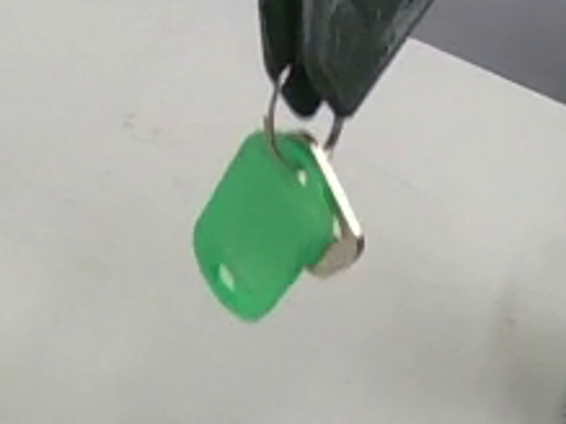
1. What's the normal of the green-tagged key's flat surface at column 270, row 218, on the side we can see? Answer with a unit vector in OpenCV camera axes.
(-0.45, 0.09, -0.89)
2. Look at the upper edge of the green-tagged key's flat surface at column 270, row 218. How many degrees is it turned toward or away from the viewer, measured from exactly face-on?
Toward by 6 degrees
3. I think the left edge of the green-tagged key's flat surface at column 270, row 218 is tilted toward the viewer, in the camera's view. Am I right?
No
